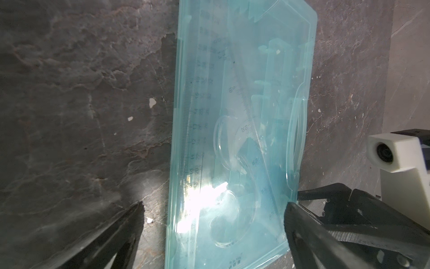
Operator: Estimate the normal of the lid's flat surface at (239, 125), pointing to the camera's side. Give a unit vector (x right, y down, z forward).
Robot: [0.54, 0.14, -0.83]
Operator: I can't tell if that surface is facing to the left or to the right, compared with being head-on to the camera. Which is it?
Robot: To the right
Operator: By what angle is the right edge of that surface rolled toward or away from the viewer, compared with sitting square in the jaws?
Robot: 32° away from the viewer
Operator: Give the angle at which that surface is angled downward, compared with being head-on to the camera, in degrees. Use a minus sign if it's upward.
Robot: 7
